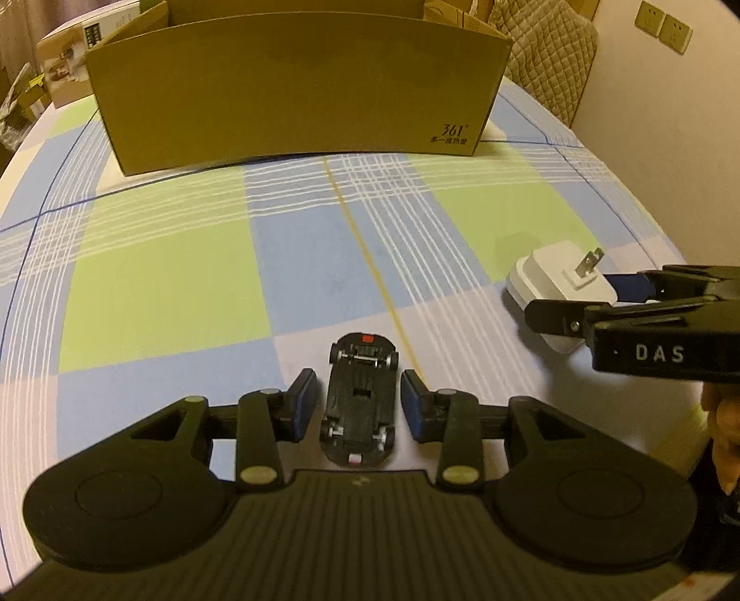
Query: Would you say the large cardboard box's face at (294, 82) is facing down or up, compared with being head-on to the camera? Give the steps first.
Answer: Normal (right, down, forward): [0.18, 0.86, -0.47]
Result: Down
